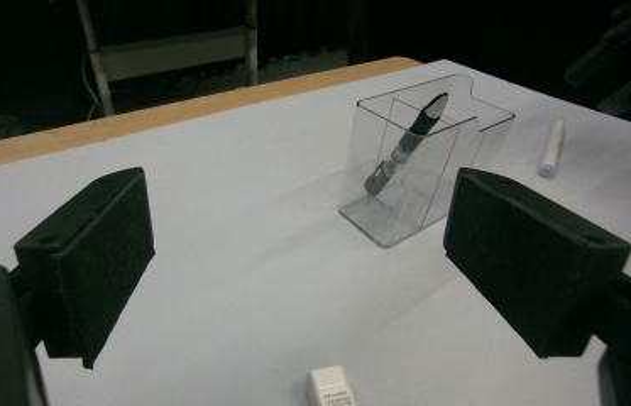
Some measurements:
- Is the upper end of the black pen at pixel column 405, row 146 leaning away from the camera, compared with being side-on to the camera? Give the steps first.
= Ends: upper column 447, row 93; lower column 367, row 193
Axis, lower to upper (right, down, forward): [0.32, -0.53, -0.79]
Result: Nope
